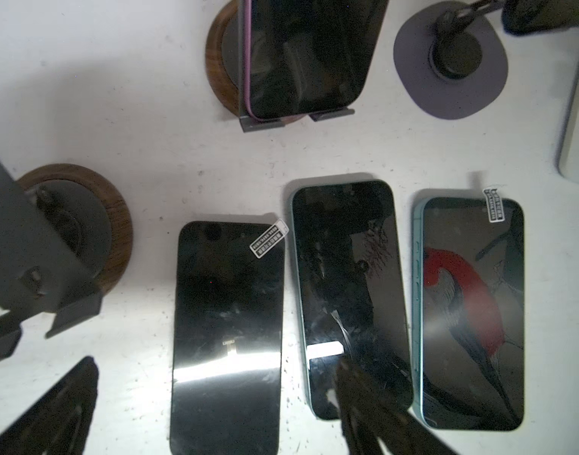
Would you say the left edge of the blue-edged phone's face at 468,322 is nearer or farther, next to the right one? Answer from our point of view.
nearer

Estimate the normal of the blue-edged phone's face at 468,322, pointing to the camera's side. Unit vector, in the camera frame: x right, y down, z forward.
x=0.29, y=-0.02, z=-0.96

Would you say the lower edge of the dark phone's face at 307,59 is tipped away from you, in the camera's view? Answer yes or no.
yes

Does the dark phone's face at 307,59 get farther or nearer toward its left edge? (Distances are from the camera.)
nearer

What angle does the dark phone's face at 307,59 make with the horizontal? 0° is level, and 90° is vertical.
46°

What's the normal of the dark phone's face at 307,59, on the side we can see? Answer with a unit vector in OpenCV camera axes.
x=0.36, y=0.68, z=-0.64

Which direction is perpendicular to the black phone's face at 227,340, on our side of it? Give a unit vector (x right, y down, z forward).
x=0.29, y=0.00, z=-0.96

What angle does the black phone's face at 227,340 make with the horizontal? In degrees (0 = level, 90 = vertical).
3°

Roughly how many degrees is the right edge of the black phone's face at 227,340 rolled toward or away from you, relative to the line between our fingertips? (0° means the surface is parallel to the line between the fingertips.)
0°

